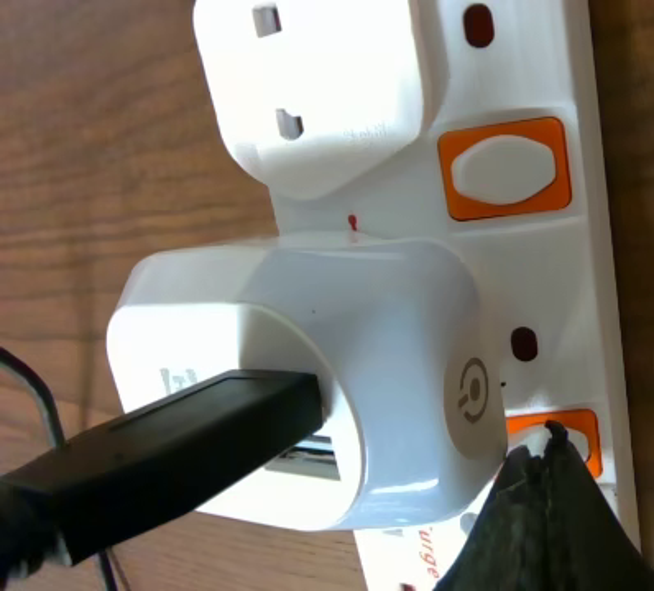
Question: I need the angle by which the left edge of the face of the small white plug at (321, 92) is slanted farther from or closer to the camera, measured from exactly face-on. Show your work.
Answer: Normal (right, down, forward): (-0.64, 0.30, -0.70)
Result: farther by 41 degrees

